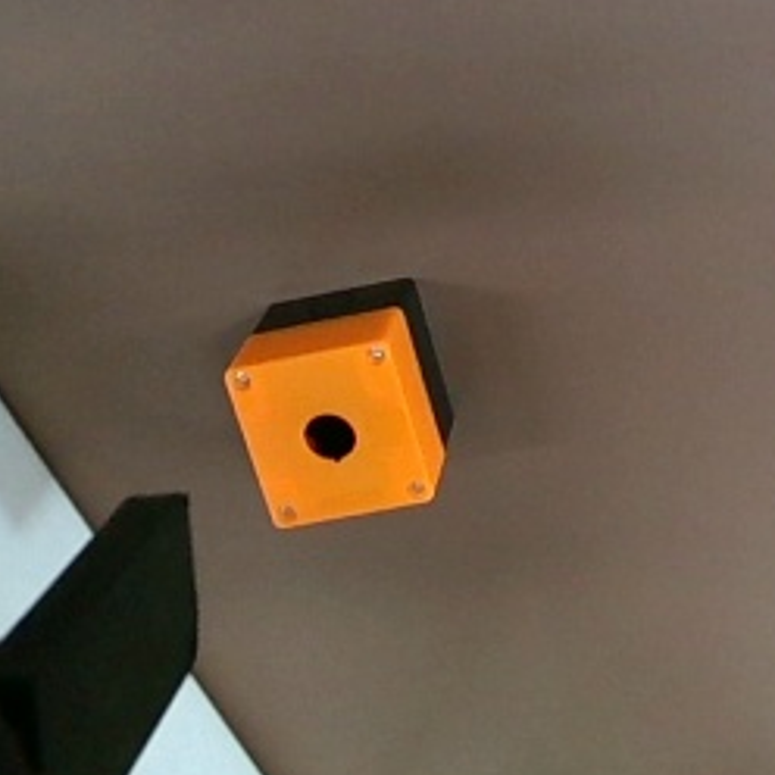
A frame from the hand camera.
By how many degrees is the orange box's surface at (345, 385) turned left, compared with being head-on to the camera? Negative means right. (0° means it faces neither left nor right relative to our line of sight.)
14

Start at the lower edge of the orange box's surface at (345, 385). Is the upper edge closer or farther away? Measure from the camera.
Closer.

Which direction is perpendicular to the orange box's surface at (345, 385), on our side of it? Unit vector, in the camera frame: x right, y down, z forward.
x=-0.18, y=0.50, z=-0.85

